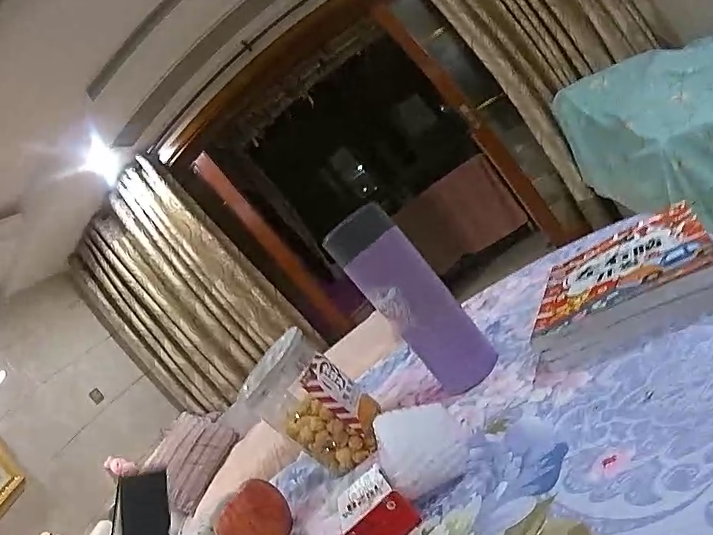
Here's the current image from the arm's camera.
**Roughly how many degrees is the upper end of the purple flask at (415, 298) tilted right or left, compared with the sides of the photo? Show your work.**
Ends: upper (348, 217); lower (481, 381)
Result: 39 degrees left

